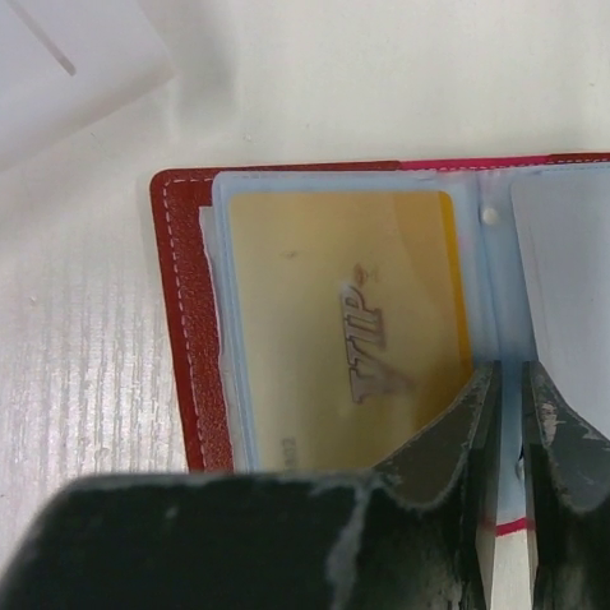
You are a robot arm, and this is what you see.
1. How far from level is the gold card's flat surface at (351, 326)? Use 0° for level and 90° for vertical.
4 degrees
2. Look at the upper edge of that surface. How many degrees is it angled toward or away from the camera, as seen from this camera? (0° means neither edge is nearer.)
2 degrees away from the camera
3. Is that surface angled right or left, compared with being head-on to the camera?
right
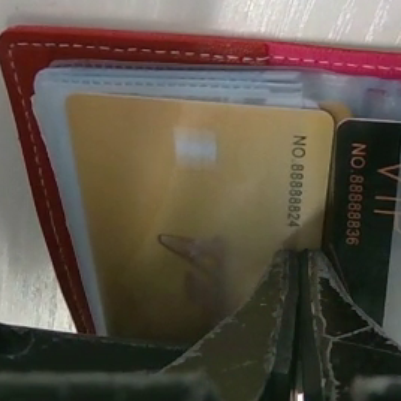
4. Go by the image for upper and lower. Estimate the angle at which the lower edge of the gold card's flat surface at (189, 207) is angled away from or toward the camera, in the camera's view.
38 degrees away from the camera
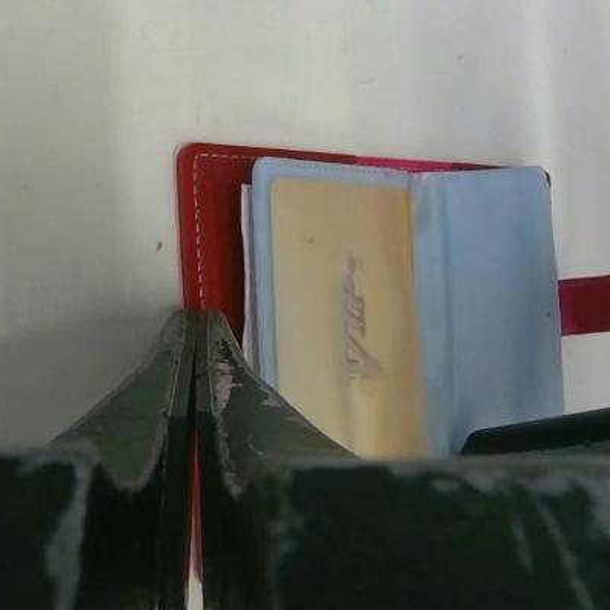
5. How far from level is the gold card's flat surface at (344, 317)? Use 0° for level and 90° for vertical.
1 degree
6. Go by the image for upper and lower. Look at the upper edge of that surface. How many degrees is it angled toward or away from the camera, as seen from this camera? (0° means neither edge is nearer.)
3 degrees toward the camera
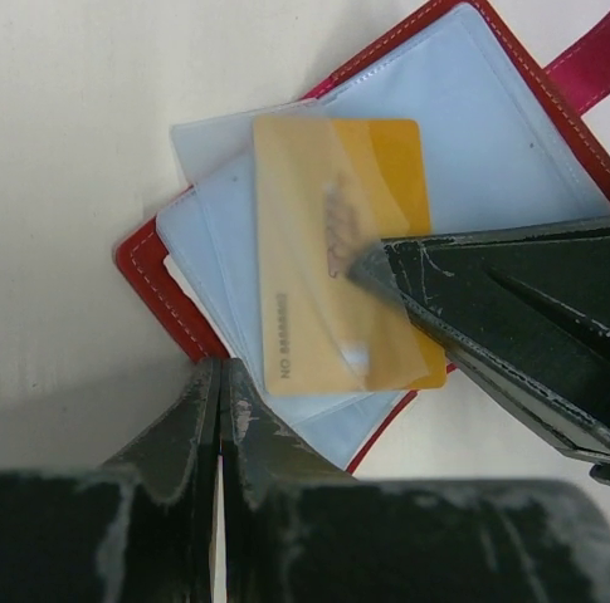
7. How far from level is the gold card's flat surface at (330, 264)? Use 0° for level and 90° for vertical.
24 degrees
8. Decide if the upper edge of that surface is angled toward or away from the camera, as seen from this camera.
away from the camera
